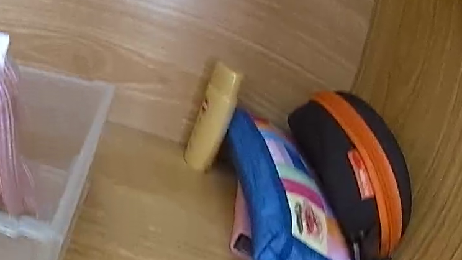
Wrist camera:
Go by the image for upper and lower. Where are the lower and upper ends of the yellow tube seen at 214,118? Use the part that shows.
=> 194,169 and 230,66
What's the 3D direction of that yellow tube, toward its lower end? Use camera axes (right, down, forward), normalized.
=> (-0.40, 0.86, 0.31)
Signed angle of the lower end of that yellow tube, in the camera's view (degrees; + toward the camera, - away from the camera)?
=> -18
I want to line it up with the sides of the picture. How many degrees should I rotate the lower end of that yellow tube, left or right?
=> Turn it right by 19°
